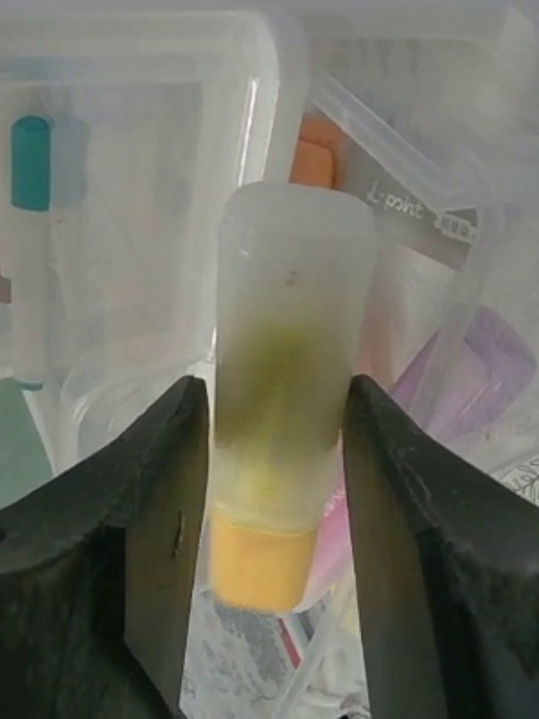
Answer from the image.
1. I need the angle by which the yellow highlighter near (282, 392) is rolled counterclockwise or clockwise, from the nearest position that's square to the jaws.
CW by 6 degrees
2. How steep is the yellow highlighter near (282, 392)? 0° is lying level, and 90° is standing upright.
1 degree
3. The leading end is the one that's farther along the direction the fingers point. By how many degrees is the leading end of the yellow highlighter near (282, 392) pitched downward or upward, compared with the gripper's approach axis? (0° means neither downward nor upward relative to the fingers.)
up by 72 degrees
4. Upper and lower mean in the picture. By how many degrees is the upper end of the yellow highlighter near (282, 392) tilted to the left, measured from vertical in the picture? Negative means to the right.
-7
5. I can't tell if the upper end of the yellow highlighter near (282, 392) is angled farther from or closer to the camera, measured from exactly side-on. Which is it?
closer
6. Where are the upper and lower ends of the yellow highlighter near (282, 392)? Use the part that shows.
(306, 185) and (256, 611)
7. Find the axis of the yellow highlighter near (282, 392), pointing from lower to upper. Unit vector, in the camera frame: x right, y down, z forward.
x=0.08, y=-0.80, z=-0.60
